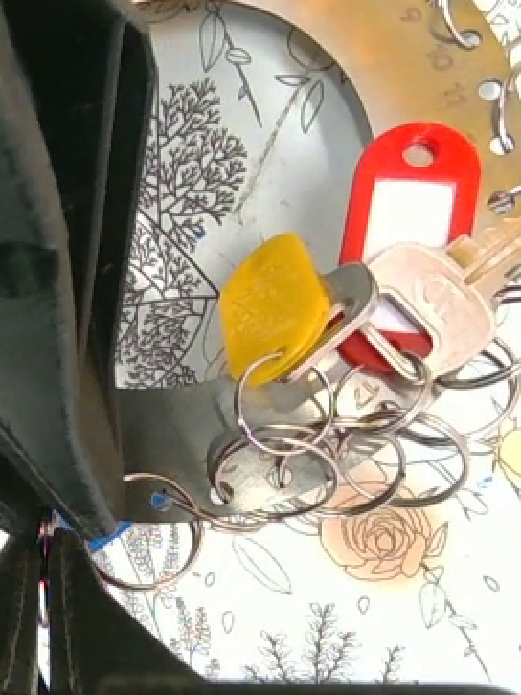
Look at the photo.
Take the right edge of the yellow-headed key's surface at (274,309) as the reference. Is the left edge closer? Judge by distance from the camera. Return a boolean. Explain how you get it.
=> Normal (right, down, forward): (-0.66, -0.41, -0.63)
Result: false
